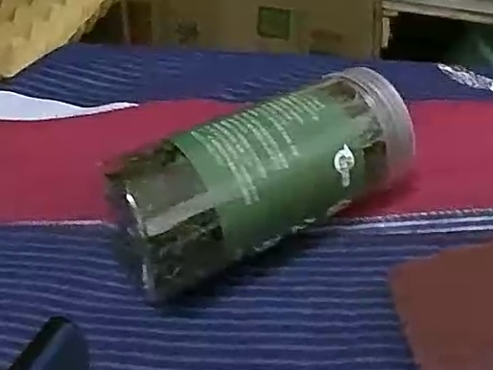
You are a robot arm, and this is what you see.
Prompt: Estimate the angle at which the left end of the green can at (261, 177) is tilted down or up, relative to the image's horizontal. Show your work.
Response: Ends: left (117, 246); right (406, 107)
Result: down by 26 deg

